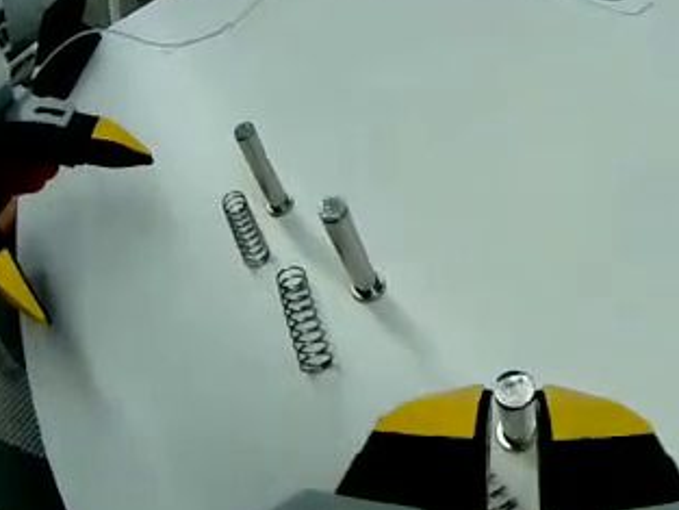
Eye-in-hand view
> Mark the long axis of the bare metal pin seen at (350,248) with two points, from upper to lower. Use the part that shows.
(328,197) and (373,299)
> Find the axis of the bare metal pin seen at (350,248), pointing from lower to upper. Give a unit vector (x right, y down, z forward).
[-0.28, -0.58, -0.77]
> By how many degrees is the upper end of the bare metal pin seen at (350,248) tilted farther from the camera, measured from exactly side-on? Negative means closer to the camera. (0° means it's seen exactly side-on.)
-51
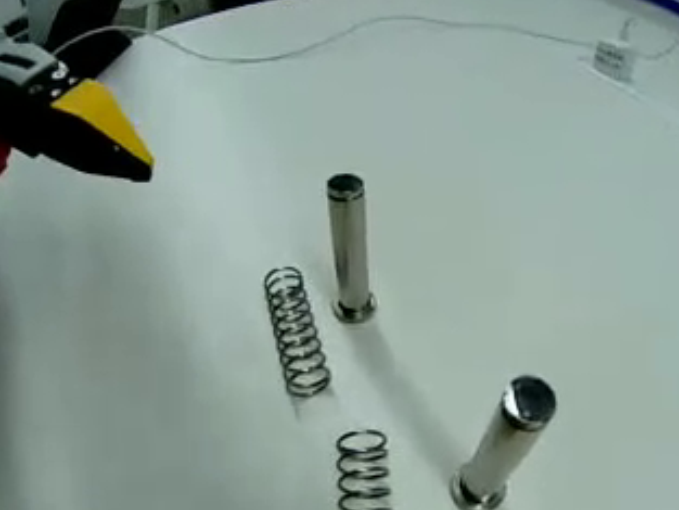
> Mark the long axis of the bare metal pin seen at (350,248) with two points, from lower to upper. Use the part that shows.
(357,322) and (343,174)
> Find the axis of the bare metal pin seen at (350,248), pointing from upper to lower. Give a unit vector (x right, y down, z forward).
[0.09, 0.72, 0.68]
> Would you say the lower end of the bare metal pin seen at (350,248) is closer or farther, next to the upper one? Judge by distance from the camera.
farther
